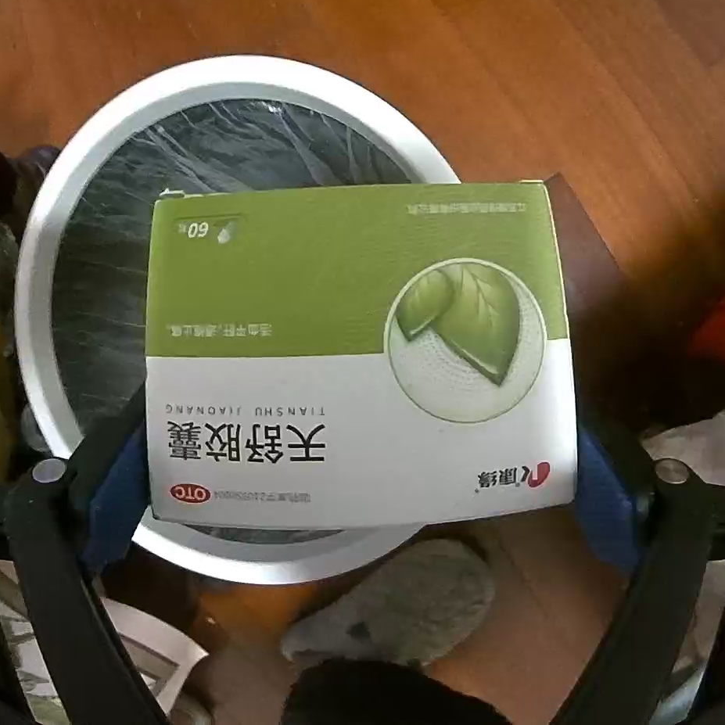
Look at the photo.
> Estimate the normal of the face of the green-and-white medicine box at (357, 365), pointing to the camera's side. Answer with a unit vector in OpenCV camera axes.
[0.00, 0.00, -1.00]
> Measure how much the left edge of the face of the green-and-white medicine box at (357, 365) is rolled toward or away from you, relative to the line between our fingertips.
away by 1 degree
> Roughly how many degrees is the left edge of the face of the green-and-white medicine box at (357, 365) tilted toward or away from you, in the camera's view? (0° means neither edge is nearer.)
away by 1 degree
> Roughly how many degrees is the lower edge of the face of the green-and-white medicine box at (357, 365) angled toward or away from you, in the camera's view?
away by 1 degree
